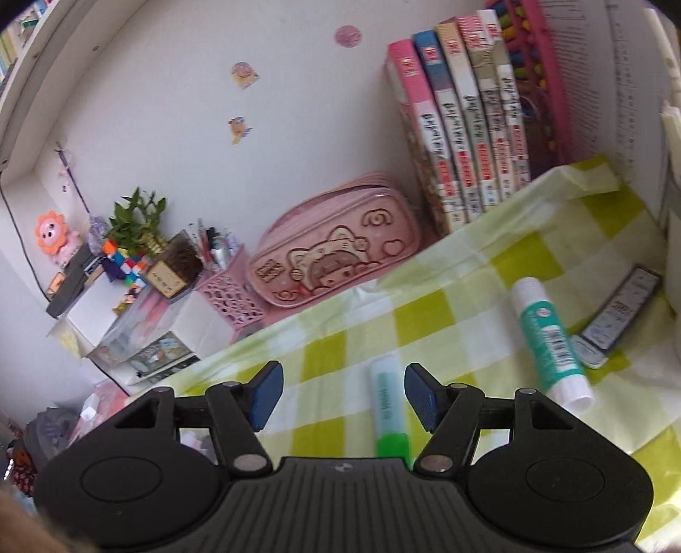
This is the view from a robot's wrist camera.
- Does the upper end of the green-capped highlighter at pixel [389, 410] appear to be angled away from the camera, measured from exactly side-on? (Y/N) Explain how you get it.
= Ends: upper [383, 355]; lower [394, 465]
Axis, lower to upper (right, down, forward): (0.02, -0.50, 0.87)
Result: Y
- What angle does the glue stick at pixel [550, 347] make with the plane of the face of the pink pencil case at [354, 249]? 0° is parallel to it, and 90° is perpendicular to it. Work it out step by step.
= Ends: upper [518, 280]; lower [576, 417]
Axis, lower to upper (right, down, forward): (0.11, -0.58, 0.81)
Other normal: (0.01, 0.46, -0.89)
Result: 80°
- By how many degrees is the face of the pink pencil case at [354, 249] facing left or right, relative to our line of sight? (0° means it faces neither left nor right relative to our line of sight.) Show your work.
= Normal (right, down, forward): (0.01, 0.46, -0.89)
Result: 3° right
